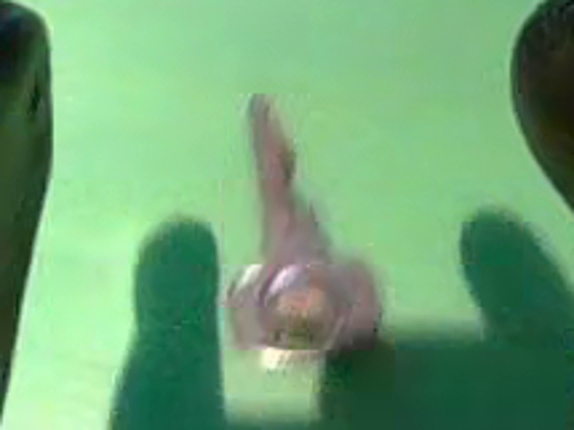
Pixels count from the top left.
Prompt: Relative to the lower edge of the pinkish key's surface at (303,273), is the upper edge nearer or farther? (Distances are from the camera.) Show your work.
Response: Normal (right, down, forward): x=0.05, y=-0.38, z=-0.92
Result: farther

